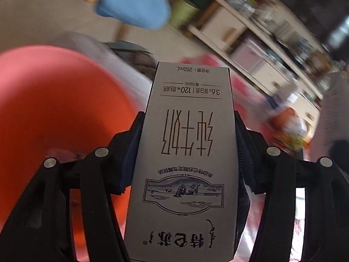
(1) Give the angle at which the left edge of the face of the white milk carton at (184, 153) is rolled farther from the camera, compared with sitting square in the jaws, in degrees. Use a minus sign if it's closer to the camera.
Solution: -3
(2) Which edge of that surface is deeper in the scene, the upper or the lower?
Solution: the upper edge
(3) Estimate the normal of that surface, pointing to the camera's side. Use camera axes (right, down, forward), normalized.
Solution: [-0.01, -0.38, -0.92]
